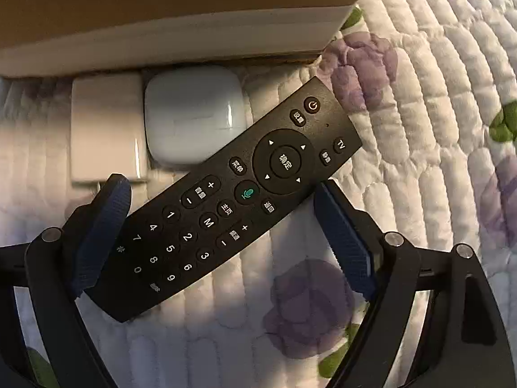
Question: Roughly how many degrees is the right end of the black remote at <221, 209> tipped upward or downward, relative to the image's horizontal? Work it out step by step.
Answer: Ends: right <343, 103>; left <89, 298>
Result: 38° upward.

